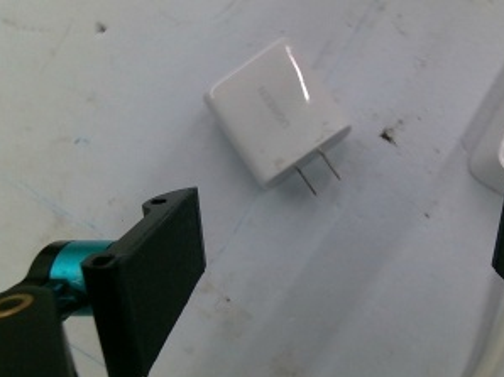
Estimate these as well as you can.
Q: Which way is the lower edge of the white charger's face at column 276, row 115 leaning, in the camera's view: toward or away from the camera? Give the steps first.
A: Normal (right, down, forward): (-0.22, -0.12, -0.97)
Result: toward
